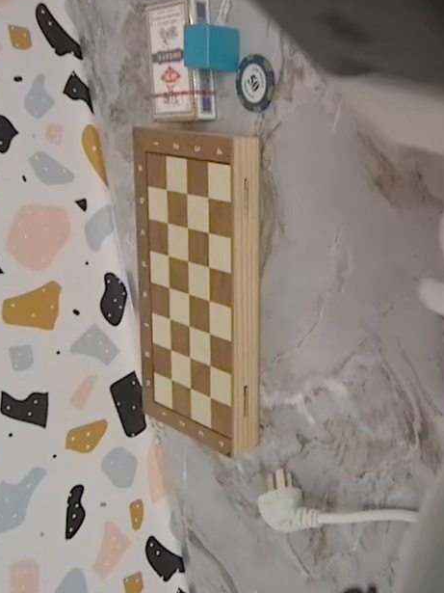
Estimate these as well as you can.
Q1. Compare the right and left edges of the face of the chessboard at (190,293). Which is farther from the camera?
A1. Left

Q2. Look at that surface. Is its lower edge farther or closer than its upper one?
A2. Farther

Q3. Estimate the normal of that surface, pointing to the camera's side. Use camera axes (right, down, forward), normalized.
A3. [-0.75, 0.19, -0.64]

